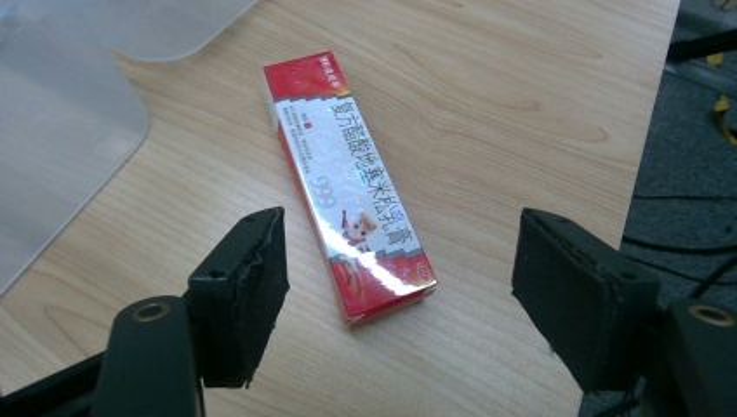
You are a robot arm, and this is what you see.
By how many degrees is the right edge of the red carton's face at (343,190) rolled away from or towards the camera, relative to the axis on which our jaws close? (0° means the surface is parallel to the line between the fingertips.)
0°.
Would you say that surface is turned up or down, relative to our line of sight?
Up.
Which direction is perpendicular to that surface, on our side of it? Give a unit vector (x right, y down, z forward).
(0.01, -0.40, -0.92)
